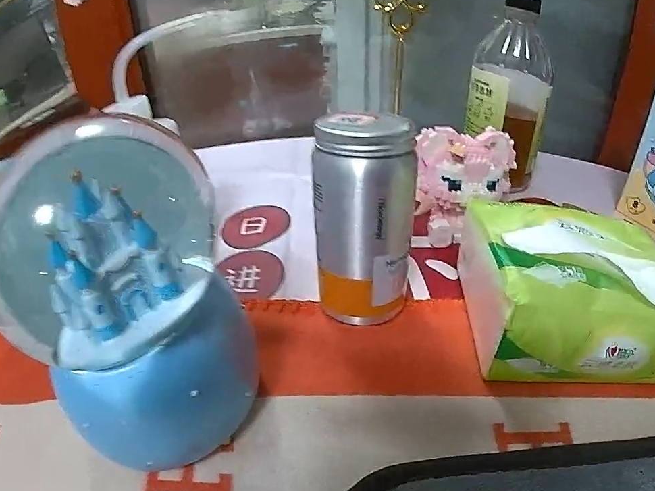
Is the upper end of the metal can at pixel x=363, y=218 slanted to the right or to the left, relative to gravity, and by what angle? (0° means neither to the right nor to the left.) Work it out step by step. Ends: upper x=368, y=113; lower x=359, y=324
Axis, lower to upper (right, down, forward): x=-0.01, y=-0.90, z=-0.44
Up: x=-0.05, y=-0.82, z=-0.57
Result: 2 deg to the right
